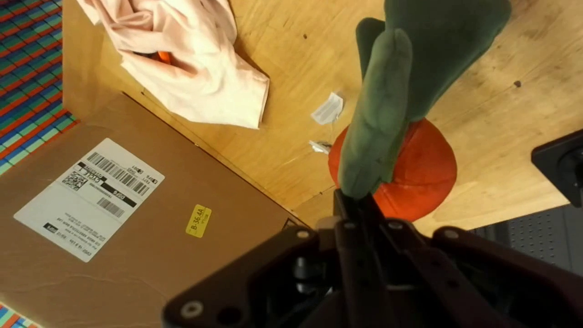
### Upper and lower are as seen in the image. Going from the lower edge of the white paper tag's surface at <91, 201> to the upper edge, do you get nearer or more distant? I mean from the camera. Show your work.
Normal (right, down, forward): x=0.47, y=-0.47, z=-0.75
Result: more distant

